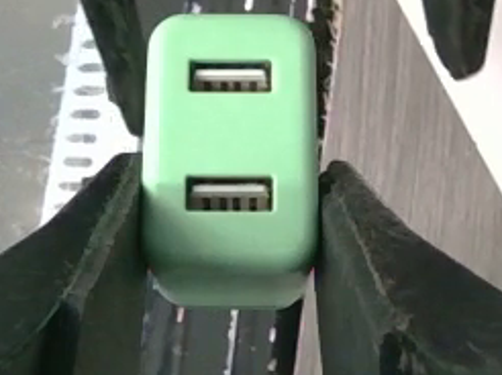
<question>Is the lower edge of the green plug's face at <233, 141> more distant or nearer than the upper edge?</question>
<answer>Nearer</answer>
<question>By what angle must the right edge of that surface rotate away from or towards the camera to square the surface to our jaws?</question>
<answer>Turn it 1° away from the camera</answer>
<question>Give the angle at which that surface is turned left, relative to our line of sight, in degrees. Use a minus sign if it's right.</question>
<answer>1</answer>
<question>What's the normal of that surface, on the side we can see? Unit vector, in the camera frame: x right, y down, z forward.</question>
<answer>x=0.00, y=-0.22, z=-0.97</answer>
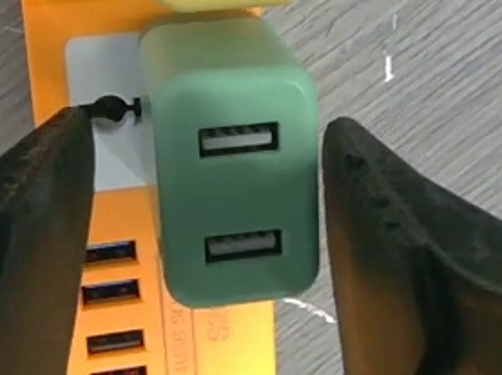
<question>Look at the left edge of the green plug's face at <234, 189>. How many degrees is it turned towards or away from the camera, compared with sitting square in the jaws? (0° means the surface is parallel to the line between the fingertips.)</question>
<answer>8° towards</answer>
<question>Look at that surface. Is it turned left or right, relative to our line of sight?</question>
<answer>Right</answer>
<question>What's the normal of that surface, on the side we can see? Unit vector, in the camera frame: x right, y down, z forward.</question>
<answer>x=0.17, y=0.39, z=-0.90</answer>
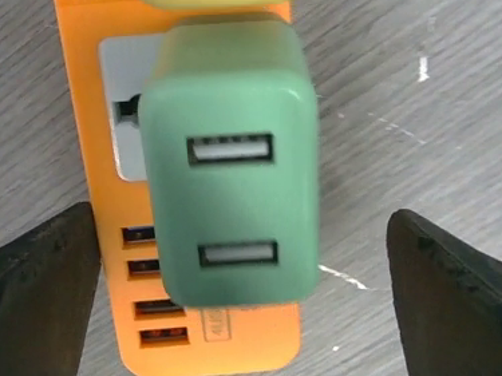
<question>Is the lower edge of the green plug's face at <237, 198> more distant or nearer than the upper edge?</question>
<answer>More distant</answer>
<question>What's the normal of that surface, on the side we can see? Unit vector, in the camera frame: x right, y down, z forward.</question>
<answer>x=0.01, y=0.46, z=-0.89</answer>
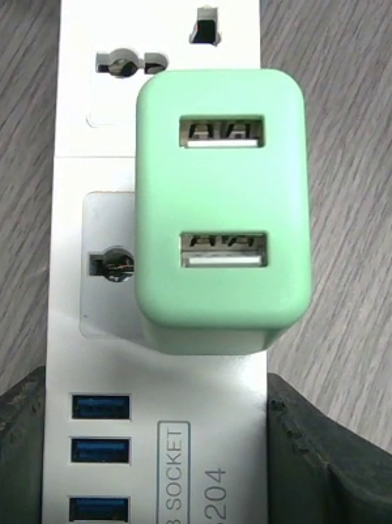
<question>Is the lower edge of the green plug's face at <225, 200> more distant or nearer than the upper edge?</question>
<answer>Nearer</answer>
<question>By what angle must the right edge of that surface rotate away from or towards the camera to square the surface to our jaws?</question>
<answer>Turn it 3° away from the camera</answer>
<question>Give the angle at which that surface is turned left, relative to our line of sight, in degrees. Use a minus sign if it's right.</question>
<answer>-4</answer>
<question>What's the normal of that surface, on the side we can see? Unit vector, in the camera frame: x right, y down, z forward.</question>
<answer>x=0.01, y=-0.22, z=-0.98</answer>
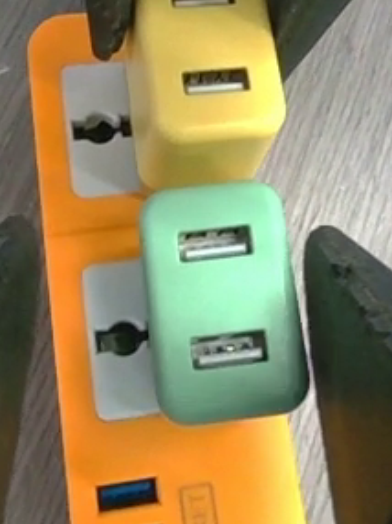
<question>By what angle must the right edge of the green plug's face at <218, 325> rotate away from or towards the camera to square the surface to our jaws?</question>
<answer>Turn it 2° towards the camera</answer>
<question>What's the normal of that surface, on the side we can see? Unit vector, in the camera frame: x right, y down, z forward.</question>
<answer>x=0.04, y=-0.09, z=-0.99</answer>
